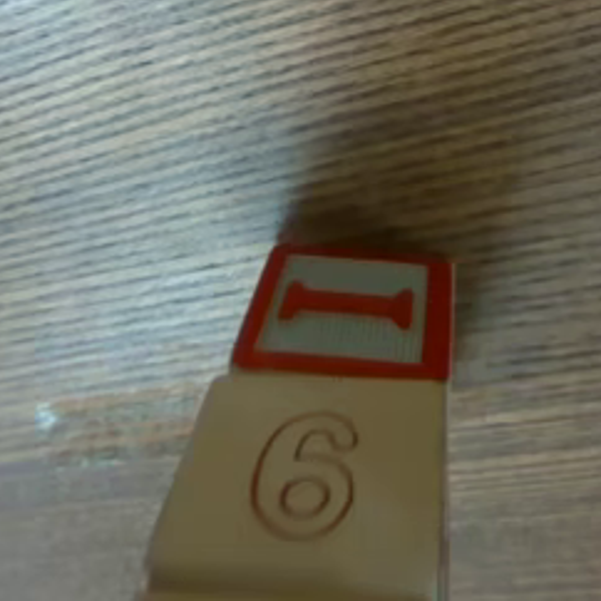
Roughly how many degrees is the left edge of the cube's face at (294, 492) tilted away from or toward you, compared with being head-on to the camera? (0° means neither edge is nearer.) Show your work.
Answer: Normal (right, down, forward): [0.00, -0.76, -0.65]
Result: 1° away.
